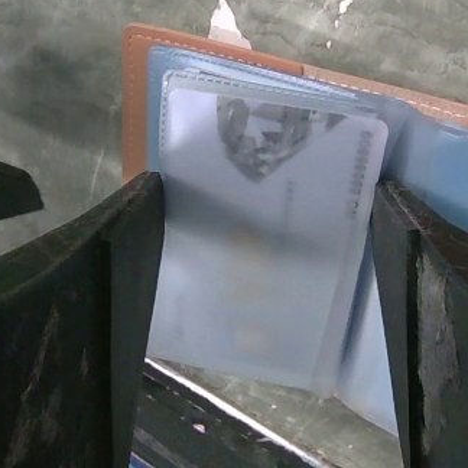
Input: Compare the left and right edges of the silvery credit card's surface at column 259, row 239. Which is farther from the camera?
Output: Left.
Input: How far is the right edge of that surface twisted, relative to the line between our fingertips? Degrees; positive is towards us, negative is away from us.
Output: 7
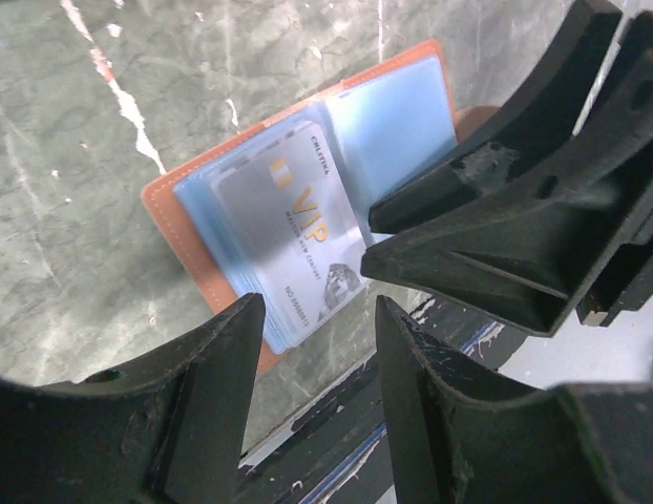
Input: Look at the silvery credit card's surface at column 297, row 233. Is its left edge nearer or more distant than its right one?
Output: Nearer.
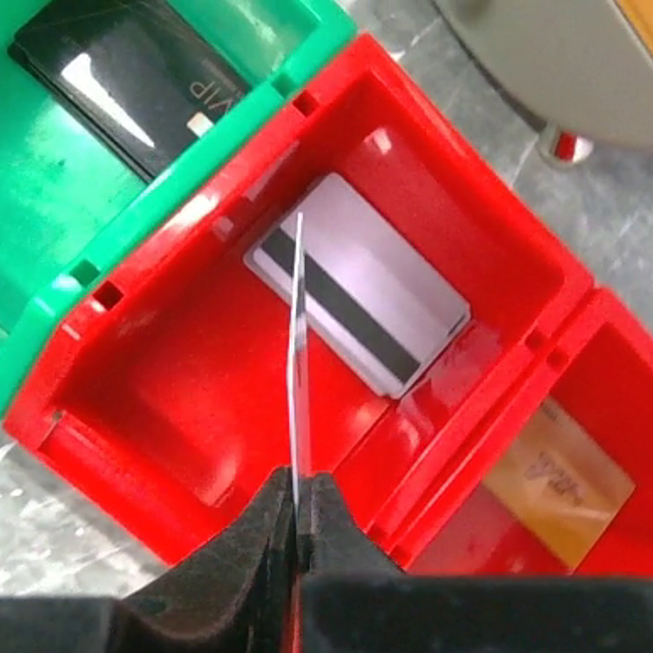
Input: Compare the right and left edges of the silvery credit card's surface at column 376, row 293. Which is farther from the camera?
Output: Right.
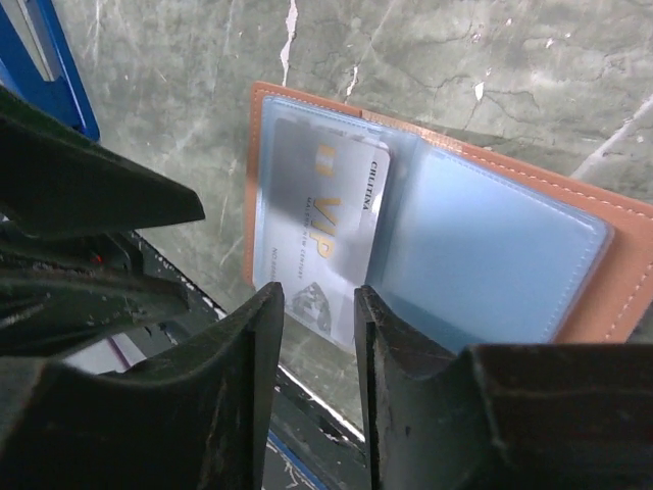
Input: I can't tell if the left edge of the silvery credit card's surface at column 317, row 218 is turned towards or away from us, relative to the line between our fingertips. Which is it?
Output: Away.
